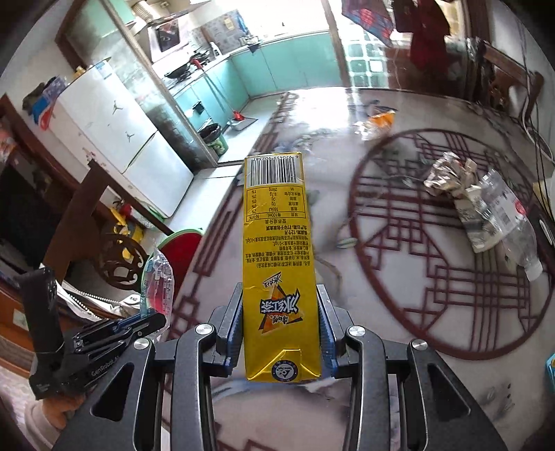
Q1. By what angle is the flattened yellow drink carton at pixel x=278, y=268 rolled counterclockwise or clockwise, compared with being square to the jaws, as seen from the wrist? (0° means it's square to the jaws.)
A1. 3 degrees counterclockwise.

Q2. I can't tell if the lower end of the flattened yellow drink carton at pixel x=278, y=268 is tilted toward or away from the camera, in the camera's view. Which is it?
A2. Toward the camera.

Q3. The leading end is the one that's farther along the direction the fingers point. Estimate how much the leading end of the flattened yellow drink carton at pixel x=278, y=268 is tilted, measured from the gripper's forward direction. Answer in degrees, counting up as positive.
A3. 57

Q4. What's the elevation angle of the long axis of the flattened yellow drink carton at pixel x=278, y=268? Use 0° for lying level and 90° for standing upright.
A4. 13 degrees.

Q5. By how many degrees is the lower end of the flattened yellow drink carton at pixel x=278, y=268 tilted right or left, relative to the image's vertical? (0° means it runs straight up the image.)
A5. 2 degrees right.

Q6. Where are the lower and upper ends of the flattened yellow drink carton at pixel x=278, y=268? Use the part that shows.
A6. x=283, y=383 and x=274, y=152

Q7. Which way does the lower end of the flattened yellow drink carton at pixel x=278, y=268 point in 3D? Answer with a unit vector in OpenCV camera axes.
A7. [0.04, 0.94, -0.35]

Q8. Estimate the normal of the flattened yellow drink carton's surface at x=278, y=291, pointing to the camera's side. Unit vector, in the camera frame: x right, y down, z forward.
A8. [-0.05, -0.36, -0.93]

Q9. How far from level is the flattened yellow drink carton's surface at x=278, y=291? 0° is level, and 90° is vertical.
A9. 20 degrees.

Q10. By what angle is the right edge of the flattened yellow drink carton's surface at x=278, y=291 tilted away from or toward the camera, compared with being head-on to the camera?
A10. 3 degrees toward the camera.

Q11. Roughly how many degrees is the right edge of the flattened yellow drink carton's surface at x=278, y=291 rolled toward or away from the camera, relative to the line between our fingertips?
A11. 3 degrees toward the camera.

